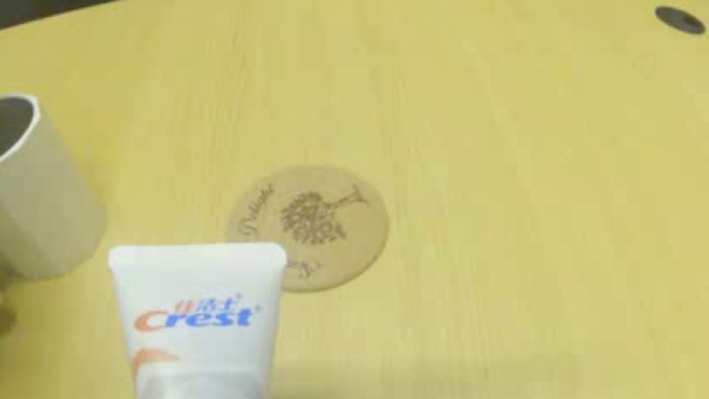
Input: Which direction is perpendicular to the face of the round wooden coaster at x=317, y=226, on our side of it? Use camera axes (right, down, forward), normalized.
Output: [-0.03, -0.69, -0.72]
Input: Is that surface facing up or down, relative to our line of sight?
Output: up
